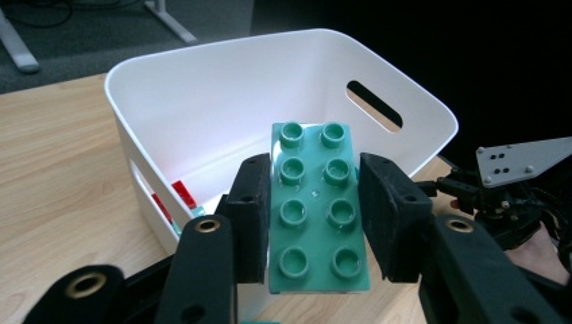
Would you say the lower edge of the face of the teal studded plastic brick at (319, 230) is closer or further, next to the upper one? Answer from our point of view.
closer
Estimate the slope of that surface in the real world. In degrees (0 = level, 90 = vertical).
18 deg
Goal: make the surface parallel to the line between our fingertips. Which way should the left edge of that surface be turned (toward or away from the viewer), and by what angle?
turn it toward the viewer by 1 deg
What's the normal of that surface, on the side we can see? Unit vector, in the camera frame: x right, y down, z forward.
x=-0.01, y=-0.55, z=-0.84
